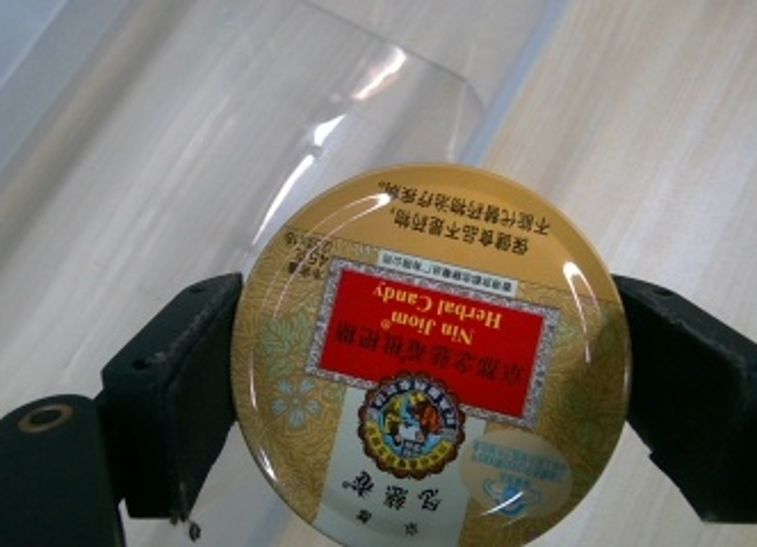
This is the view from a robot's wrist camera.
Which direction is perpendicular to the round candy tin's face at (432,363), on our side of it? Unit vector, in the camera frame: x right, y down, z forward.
(-0.02, -0.07, -1.00)
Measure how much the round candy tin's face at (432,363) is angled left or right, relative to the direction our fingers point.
Left by 1°.
